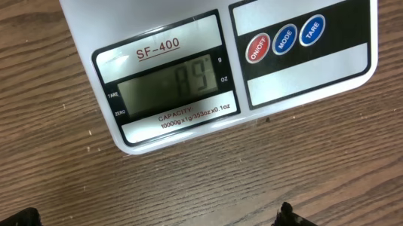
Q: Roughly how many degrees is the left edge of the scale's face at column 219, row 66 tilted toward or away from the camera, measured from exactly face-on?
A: 14 degrees toward the camera
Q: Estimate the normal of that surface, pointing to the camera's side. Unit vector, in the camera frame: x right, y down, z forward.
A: [0.18, 0.23, -0.96]
